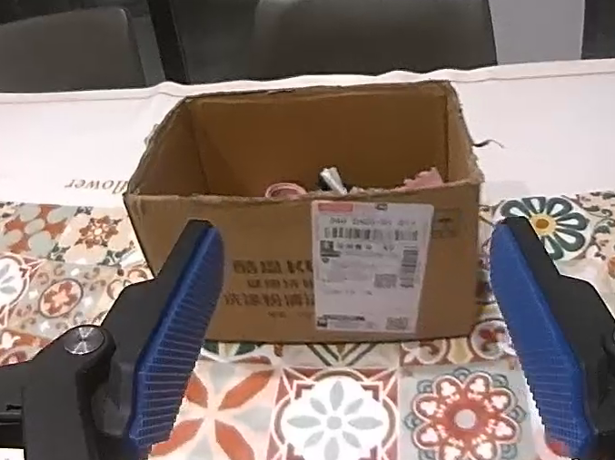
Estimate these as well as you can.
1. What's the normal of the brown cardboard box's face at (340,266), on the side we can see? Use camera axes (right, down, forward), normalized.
x=-0.10, y=0.66, z=-0.74
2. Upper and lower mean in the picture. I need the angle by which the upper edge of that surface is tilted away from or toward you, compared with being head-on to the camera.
toward me by 45°
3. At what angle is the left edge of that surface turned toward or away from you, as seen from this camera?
away from me by 4°
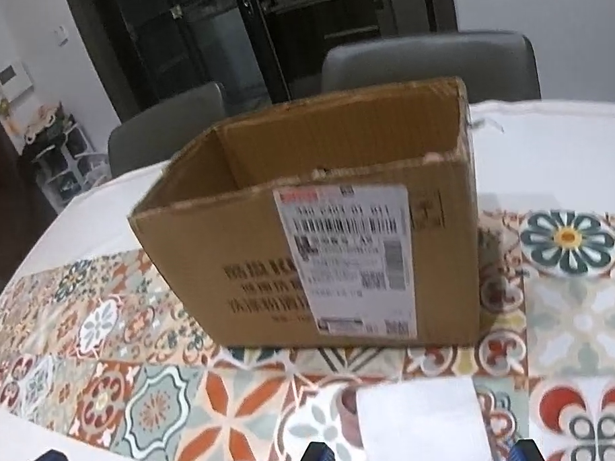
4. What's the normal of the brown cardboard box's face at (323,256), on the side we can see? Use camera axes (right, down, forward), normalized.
x=-0.27, y=0.63, z=-0.73
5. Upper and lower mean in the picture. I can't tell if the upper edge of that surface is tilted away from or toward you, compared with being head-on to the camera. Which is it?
toward me
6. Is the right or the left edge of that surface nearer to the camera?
the right edge
